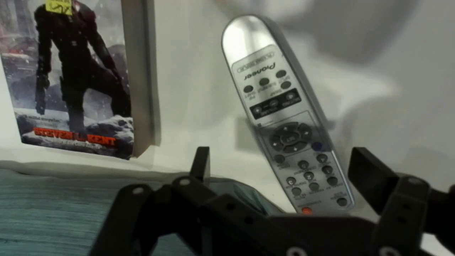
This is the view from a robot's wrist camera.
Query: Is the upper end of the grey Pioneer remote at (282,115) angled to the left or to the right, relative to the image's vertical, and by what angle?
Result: 25 degrees to the left
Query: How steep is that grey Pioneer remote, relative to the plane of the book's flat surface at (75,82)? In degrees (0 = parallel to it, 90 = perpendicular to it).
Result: 1 degree
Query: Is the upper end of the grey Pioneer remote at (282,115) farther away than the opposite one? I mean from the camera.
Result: no
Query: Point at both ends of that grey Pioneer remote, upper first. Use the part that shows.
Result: (237,17) and (329,217)
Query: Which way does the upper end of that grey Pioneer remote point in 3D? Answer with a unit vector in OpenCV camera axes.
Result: [-0.45, -0.86, -0.24]
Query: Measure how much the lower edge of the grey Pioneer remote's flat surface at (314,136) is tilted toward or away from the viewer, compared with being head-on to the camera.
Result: 25 degrees away from the viewer
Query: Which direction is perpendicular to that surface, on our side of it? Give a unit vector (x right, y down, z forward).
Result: [-0.18, 0.39, -0.90]
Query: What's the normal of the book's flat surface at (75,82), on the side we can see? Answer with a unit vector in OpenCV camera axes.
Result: [-0.19, 0.34, -0.92]
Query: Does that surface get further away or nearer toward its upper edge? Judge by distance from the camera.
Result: nearer
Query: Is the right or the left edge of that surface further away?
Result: the left edge
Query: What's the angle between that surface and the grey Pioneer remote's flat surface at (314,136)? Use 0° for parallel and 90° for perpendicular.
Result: 3 degrees
